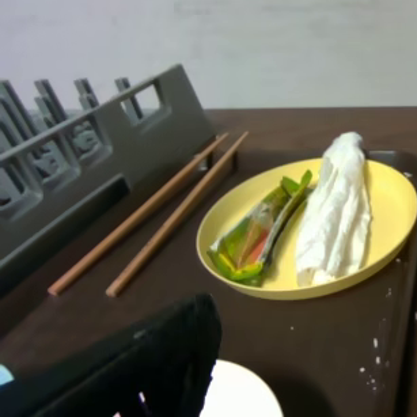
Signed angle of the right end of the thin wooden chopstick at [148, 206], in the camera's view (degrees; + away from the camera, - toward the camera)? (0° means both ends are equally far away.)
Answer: 36
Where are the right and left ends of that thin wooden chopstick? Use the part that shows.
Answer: [226, 134] and [52, 294]
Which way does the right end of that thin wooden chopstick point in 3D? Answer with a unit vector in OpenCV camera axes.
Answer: [0.50, -0.61, 0.61]
